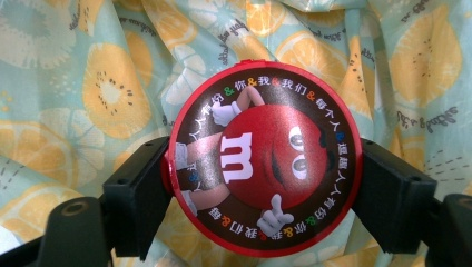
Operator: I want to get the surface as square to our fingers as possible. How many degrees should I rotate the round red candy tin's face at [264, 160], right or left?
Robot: 0 deg
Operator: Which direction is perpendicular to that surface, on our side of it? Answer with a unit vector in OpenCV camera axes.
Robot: (0.00, 0.00, -1.00)
